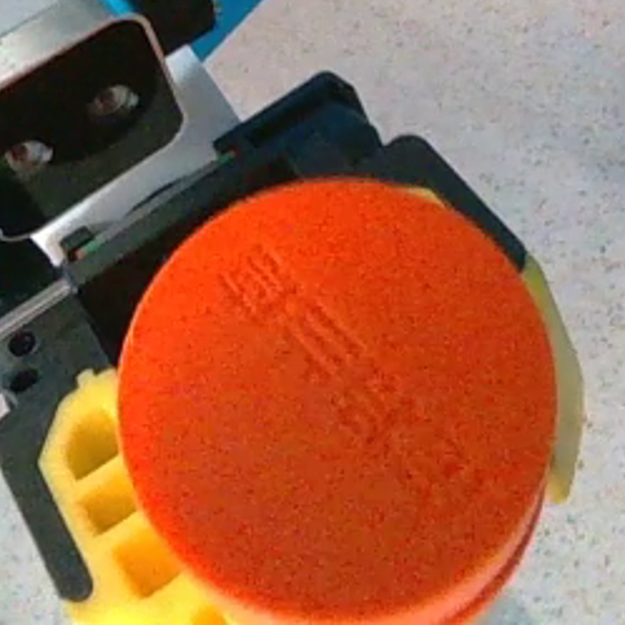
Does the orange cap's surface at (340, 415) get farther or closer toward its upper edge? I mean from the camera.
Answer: farther
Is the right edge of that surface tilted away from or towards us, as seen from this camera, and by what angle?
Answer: towards by 3 deg
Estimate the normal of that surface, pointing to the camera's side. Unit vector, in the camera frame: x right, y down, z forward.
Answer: [-0.08, -0.33, -0.94]
